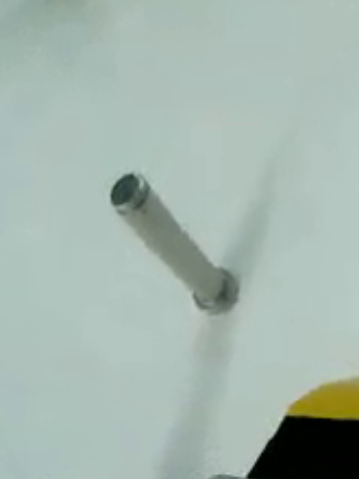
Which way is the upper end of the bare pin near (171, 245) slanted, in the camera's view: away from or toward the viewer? Toward
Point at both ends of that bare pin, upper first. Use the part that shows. (118, 179) and (230, 306)
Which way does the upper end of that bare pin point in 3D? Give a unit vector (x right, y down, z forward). x=-0.48, y=-0.53, z=-0.70
